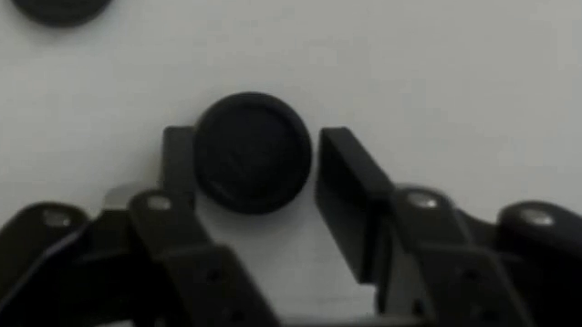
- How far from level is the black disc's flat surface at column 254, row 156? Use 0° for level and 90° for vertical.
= 2°
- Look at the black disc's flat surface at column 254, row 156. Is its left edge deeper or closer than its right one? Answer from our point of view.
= closer
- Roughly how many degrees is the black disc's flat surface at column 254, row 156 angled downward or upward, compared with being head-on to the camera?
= up by 5°
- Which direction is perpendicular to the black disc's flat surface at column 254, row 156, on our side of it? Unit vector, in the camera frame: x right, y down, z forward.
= (0.31, -0.07, -0.95)
